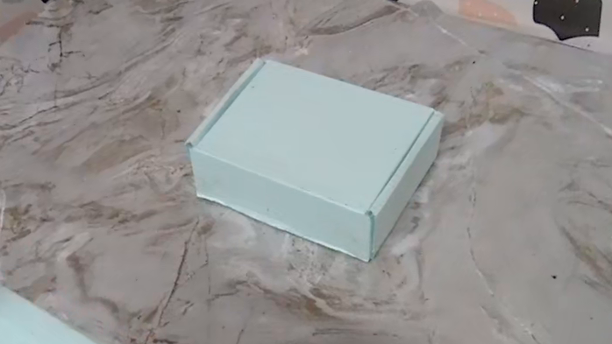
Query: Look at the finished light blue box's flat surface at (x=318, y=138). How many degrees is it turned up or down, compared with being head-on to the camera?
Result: 49 deg up
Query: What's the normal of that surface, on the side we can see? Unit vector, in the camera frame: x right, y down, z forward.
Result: [-0.11, -0.72, -0.68]
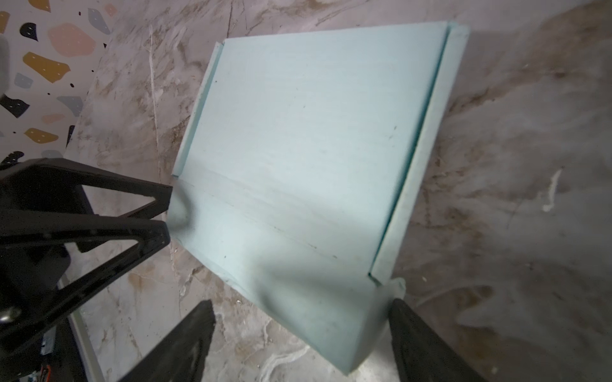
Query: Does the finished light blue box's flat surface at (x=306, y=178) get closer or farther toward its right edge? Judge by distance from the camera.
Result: Closer
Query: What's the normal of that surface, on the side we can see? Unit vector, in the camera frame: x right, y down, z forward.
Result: [-0.46, -0.15, -0.88]
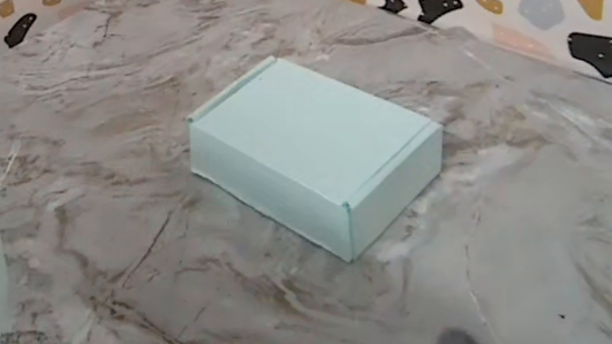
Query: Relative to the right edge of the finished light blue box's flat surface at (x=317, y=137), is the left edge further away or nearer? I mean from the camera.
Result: Further away
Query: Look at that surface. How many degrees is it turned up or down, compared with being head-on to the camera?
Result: 53 deg up
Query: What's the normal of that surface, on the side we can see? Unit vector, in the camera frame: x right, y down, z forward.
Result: [-0.10, -0.77, -0.63]
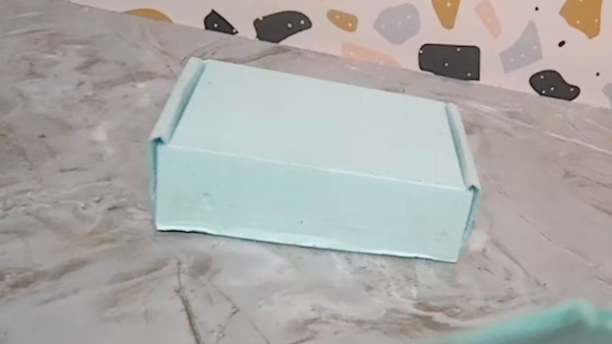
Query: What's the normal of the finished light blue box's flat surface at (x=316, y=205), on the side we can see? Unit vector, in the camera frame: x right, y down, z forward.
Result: [-0.05, 0.38, -0.92]
